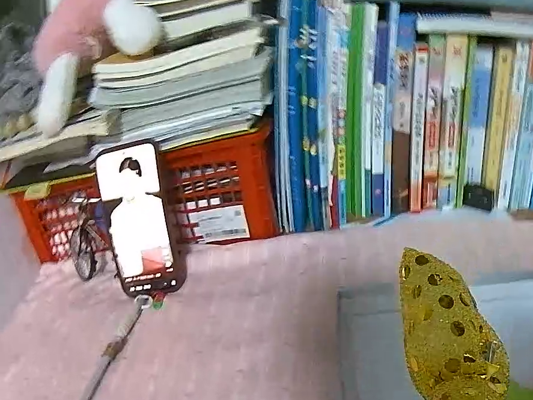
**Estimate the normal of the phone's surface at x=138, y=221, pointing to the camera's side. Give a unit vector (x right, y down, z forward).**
[-0.15, 0.27, -0.95]

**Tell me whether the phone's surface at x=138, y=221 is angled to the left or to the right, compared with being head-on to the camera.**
left

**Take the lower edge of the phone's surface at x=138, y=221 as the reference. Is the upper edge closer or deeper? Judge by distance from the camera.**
closer

